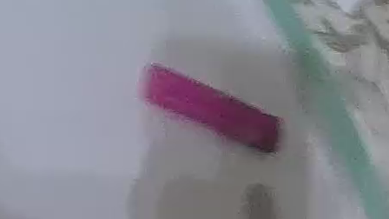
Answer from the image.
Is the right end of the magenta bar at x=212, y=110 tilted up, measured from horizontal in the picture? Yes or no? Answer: No
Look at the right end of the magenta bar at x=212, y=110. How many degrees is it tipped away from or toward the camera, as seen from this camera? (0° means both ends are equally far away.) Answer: Away from the camera by 23°
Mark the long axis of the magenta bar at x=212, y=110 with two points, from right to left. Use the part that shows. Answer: x=280, y=143 and x=142, y=79
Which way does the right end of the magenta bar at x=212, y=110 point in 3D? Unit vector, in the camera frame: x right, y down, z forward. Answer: x=0.86, y=0.36, z=0.35
